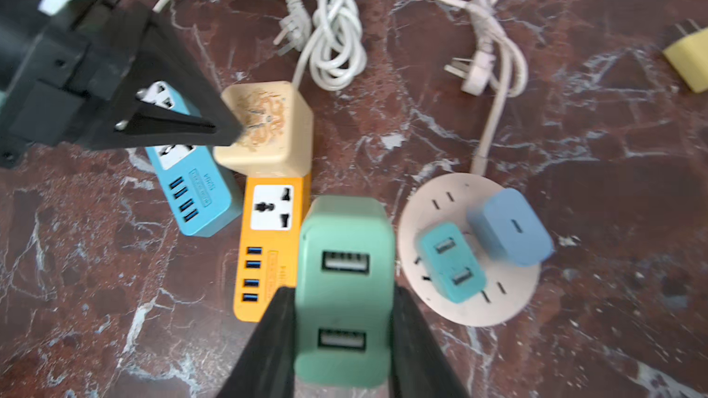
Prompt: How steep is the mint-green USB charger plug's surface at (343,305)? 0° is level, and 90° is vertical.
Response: 15°.

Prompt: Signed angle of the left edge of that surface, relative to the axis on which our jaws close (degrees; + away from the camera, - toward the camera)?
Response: 2

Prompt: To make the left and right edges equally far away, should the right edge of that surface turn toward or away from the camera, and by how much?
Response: Turn it 2° away from the camera.

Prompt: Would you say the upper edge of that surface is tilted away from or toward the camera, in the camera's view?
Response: Toward the camera.

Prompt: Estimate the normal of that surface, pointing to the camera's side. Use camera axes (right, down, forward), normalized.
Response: x=0.00, y=0.15, z=-0.99

